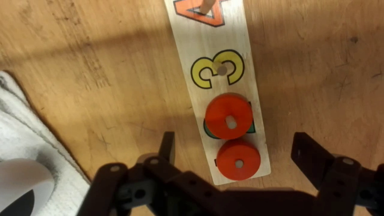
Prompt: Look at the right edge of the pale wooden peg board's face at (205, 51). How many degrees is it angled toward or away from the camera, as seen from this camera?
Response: Away by 3 deg.

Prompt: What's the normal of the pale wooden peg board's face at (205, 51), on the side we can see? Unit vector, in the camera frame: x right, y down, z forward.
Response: [-0.01, 0.31, -0.95]

